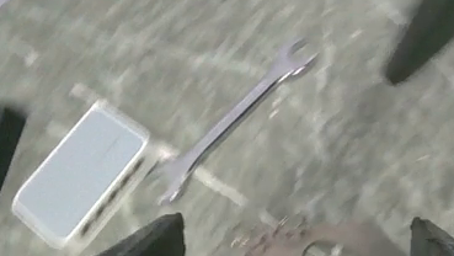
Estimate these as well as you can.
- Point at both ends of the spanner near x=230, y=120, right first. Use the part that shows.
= x=307, y=45 and x=151, y=196
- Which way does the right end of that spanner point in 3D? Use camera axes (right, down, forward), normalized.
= [0.71, -0.70, 0.08]
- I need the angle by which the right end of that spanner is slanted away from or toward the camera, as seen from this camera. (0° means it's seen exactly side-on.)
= 6° away
